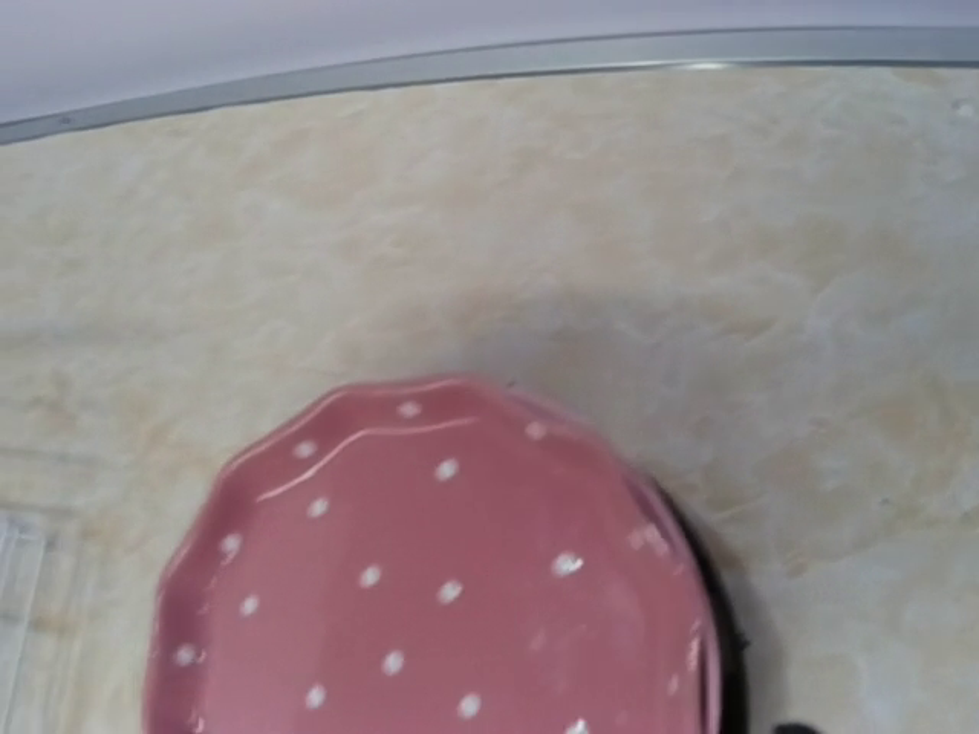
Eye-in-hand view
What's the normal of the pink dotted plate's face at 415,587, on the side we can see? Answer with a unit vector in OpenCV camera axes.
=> [-0.40, -0.36, -0.84]
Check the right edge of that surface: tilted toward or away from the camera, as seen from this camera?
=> Toward the camera.
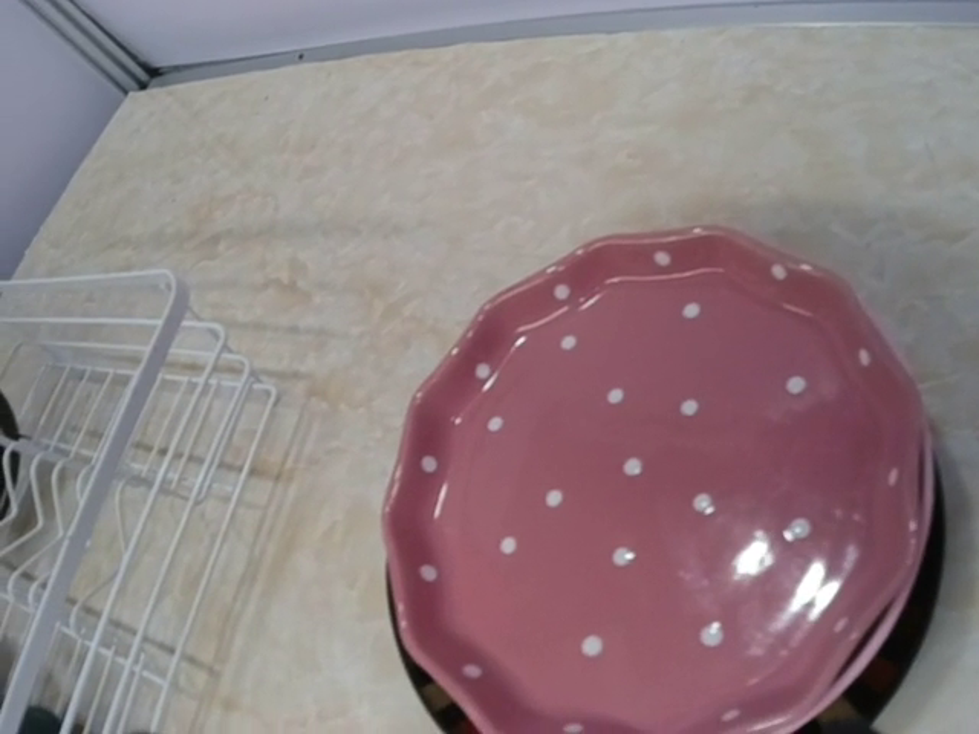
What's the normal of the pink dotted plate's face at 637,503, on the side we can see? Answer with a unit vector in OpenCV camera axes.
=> [-0.50, -0.43, -0.75]
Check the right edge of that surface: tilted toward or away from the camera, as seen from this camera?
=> Toward the camera.
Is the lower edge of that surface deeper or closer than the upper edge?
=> Closer.
